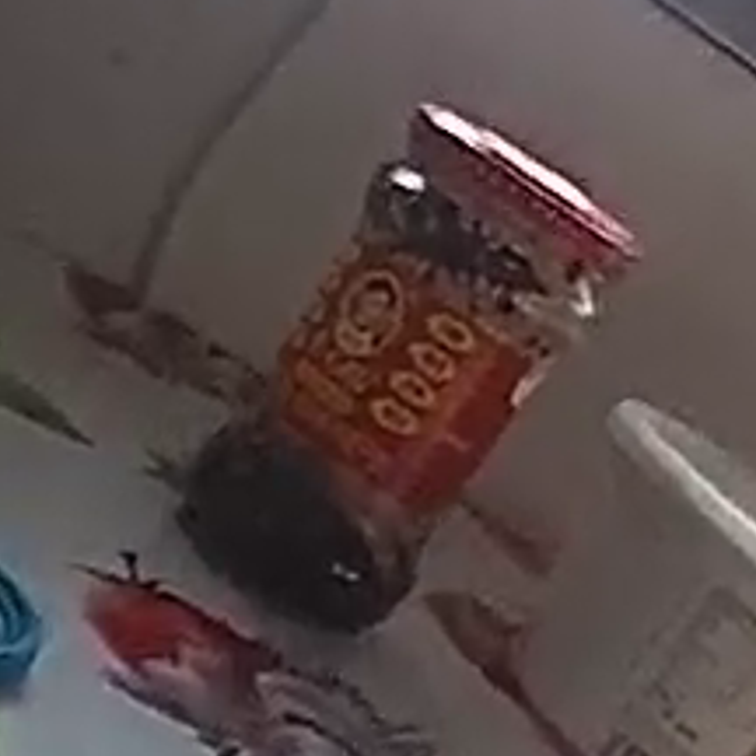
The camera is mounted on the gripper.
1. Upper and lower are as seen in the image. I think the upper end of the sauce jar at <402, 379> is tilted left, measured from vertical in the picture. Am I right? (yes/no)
No
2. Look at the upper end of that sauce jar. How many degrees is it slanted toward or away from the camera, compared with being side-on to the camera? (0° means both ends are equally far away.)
Toward the camera by 12°
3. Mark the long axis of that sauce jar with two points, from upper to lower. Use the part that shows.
<533, 156> and <267, 603>
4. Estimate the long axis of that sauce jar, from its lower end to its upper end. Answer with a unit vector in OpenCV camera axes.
(0.51, -0.84, -0.21)
